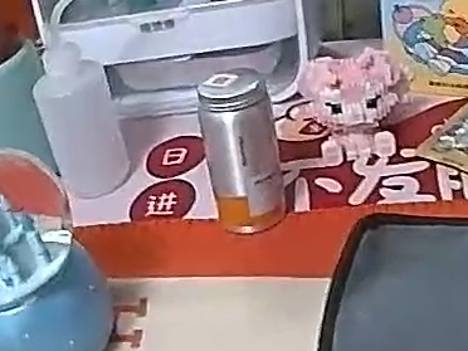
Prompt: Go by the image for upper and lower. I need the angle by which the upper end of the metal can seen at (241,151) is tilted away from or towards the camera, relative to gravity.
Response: 6° away

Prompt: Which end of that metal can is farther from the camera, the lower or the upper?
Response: Lower

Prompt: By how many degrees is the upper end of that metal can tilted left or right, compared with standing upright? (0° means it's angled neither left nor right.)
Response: 1° right

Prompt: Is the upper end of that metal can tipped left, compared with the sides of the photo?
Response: Yes

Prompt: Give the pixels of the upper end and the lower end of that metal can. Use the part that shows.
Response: (227,71) and (256,231)

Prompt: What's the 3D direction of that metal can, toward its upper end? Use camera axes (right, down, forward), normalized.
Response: (-0.18, -0.87, -0.46)

